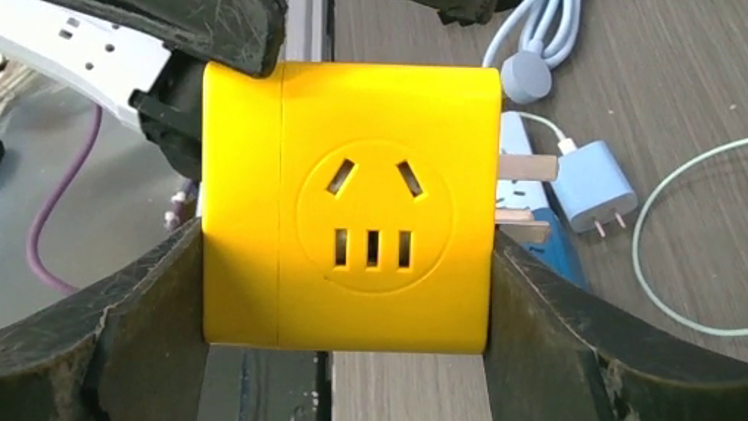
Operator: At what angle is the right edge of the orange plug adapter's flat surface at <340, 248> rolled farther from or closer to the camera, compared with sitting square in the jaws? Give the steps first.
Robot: Normal (right, down, forward): x=0.01, y=0.19, z=-0.98
Line between the fingertips: x=1.00, y=0.00, z=0.02
Result: 1 degree closer.
